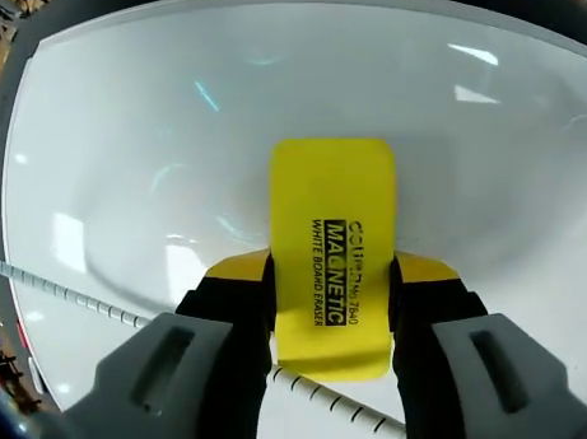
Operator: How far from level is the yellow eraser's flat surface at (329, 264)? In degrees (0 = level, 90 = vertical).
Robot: 4°
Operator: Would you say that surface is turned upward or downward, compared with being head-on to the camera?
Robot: downward
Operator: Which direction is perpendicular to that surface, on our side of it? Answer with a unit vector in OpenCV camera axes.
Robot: x=-0.13, y=0.13, z=-0.98
